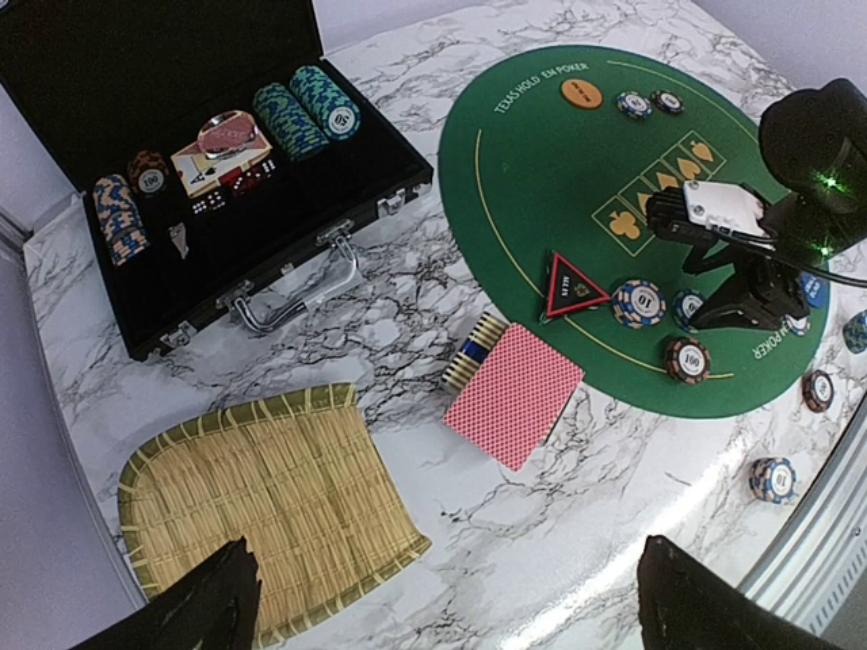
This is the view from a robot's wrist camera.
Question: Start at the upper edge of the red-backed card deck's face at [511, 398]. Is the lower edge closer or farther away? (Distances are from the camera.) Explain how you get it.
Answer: Normal (right, down, forward): x=0.01, y=-0.35, z=-0.94
Result: Closer.

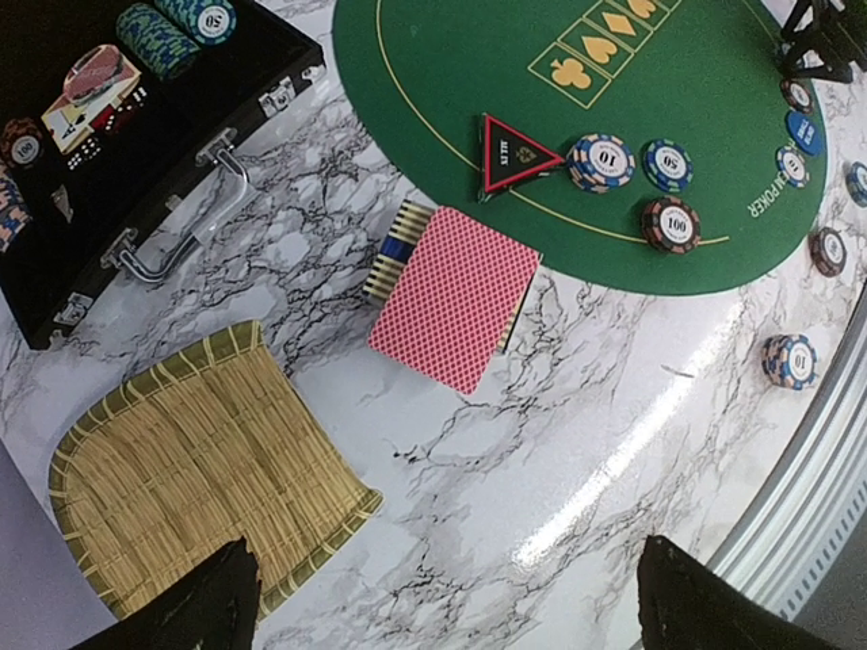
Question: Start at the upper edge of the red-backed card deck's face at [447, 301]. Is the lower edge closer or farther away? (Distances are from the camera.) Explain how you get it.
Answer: Normal (right, down, forward): x=0.02, y=-0.13, z=-0.99
Result: Closer.

